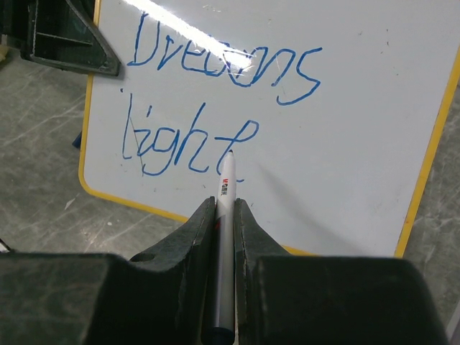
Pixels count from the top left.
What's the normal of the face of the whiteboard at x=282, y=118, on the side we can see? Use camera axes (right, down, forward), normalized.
(-0.27, 0.11, -0.95)
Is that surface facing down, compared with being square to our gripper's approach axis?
Nope.
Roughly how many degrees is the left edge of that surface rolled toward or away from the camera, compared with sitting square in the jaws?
Away from the camera by 14°.
